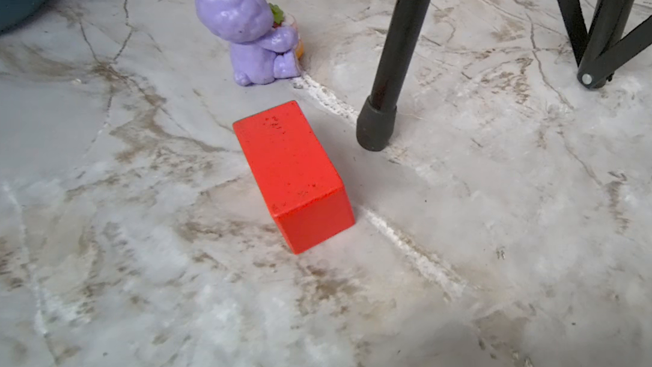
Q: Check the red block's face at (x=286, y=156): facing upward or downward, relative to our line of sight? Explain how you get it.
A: Normal (right, down, forward): (-0.23, -0.61, -0.76)
Result: Upward
